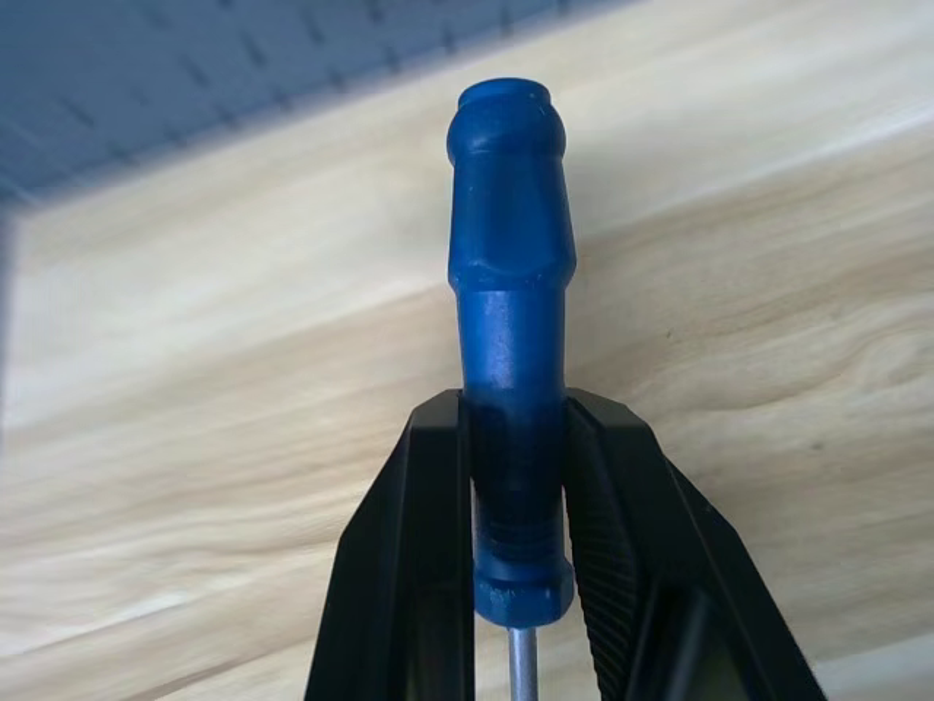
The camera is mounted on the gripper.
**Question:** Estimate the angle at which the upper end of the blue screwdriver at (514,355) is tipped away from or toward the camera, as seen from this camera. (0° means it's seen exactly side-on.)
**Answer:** Toward by 5 degrees

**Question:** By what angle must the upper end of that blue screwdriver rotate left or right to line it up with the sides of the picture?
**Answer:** Turn it right by 3 degrees

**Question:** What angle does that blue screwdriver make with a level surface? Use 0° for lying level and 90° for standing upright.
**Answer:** 26 degrees

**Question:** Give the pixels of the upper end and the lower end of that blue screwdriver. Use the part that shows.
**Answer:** (502,79) and (526,634)

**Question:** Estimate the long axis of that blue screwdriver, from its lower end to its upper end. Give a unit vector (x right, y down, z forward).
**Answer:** [-0.05, -1.00, -0.06]

